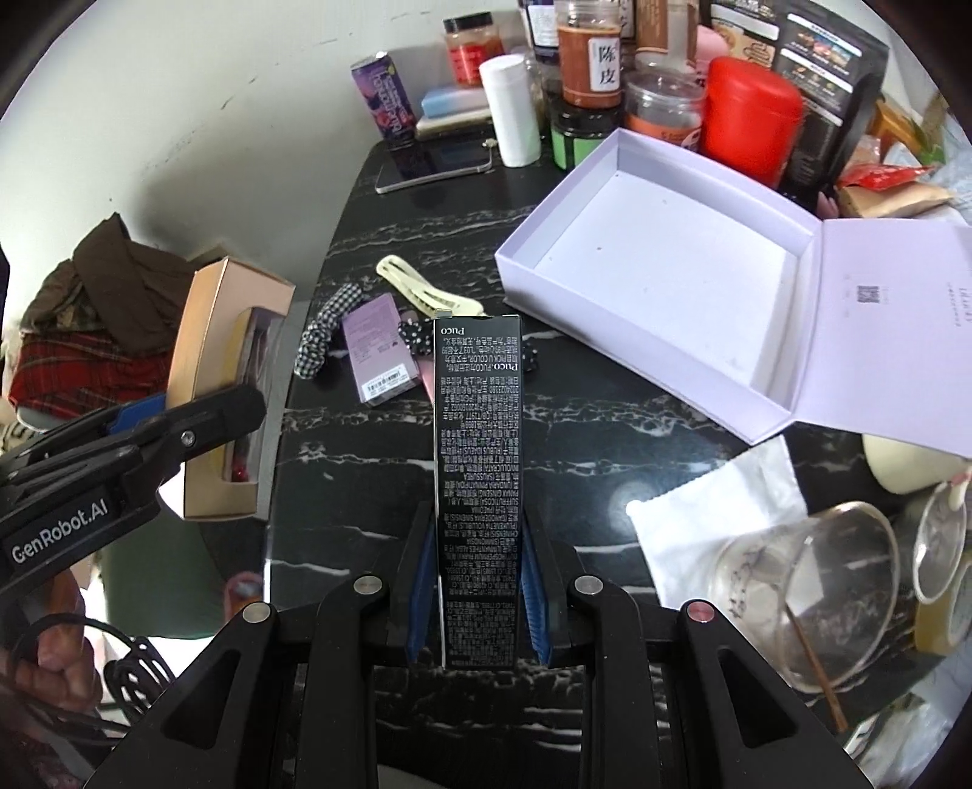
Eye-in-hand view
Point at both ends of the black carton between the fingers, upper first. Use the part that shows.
x=477, y=316 and x=481, y=670
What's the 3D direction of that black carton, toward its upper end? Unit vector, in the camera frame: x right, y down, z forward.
[-0.01, -1.00, 0.06]
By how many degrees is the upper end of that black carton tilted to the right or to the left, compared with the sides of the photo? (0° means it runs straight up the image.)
1 degree to the left
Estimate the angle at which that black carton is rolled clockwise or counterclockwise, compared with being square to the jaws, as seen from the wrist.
1 degree counterclockwise
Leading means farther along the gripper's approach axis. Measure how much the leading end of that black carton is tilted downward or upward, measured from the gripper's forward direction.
75 degrees upward
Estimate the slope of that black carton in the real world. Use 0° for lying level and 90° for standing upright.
18 degrees
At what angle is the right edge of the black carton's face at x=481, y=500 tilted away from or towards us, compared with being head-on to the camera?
4 degrees towards us
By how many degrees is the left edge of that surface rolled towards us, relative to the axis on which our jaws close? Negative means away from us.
-5
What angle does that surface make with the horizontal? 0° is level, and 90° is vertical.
20 degrees
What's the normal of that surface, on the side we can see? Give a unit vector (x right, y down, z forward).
[-0.06, -0.06, -1.00]
